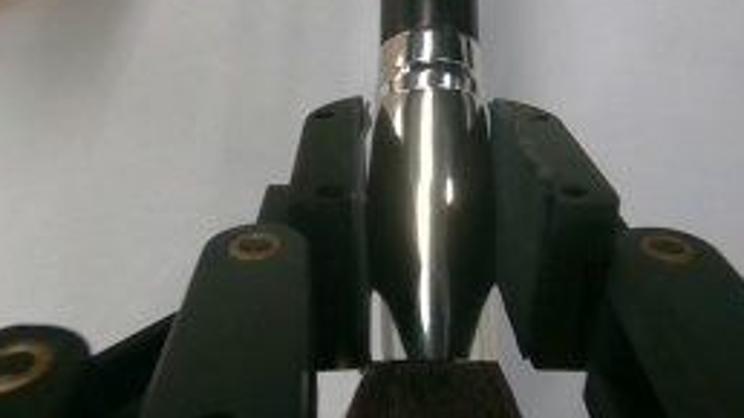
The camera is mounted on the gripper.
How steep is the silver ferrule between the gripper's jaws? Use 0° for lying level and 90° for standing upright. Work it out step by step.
Ends: upper (x=434, y=29); lower (x=430, y=358)
Axis, lower to upper (right, down, forward): [0.04, -0.97, 0.25]
Up: [-0.11, -0.19, -0.97]
Result: 4 deg.
